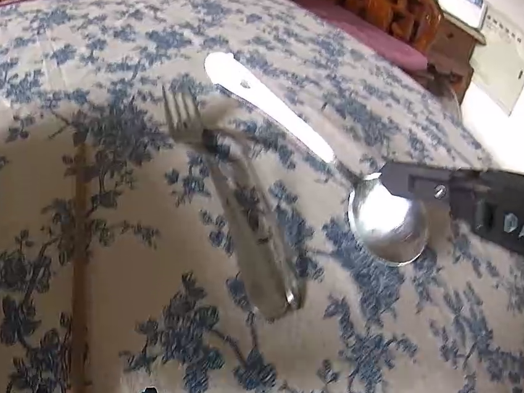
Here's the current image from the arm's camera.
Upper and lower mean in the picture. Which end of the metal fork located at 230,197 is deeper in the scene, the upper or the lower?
The upper end
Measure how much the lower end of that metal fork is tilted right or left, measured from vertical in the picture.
28 deg right
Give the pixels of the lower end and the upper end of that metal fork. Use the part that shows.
284,315 and 164,86
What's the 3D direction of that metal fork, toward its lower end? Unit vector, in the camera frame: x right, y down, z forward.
(0.40, 0.68, -0.61)
